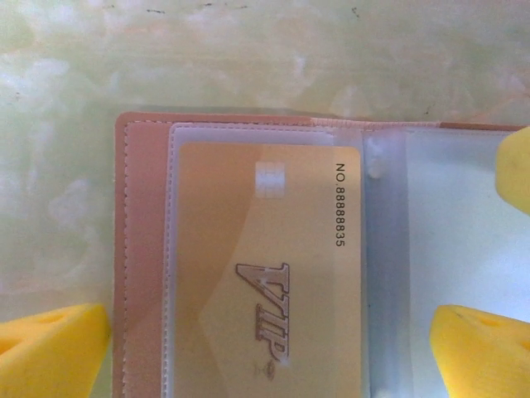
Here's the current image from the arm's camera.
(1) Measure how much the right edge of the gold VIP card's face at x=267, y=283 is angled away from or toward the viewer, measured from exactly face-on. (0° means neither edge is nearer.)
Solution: Away by 4 degrees
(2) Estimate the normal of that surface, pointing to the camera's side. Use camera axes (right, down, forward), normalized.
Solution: (0.07, -0.04, -1.00)
